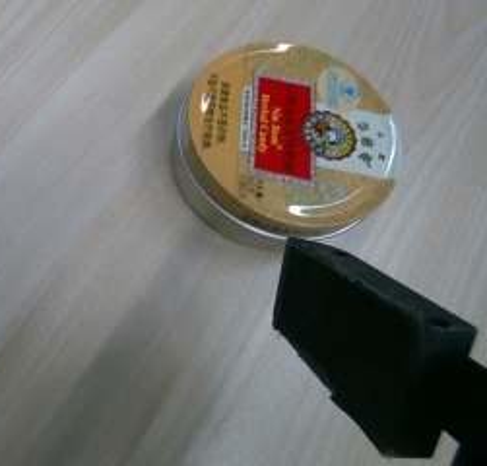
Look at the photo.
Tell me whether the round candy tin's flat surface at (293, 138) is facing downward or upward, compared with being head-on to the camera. upward
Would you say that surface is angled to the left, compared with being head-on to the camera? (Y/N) N
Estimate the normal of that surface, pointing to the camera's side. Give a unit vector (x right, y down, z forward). (0.40, -0.34, -0.85)
